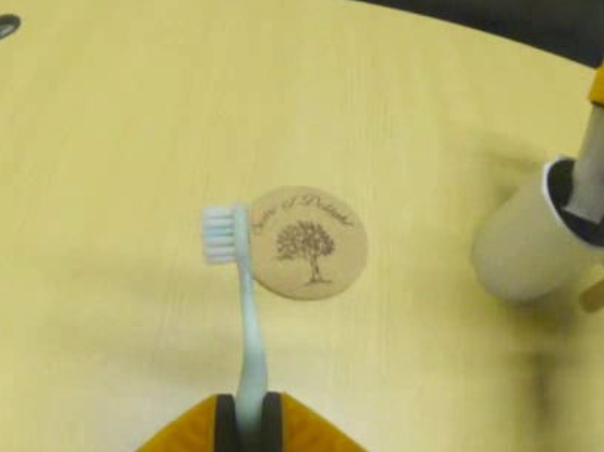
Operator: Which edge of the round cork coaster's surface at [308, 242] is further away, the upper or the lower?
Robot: the upper edge
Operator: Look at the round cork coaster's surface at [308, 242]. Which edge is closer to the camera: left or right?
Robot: the left edge
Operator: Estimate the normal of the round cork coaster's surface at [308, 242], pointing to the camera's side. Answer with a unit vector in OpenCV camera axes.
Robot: x=0.21, y=-0.49, z=-0.84
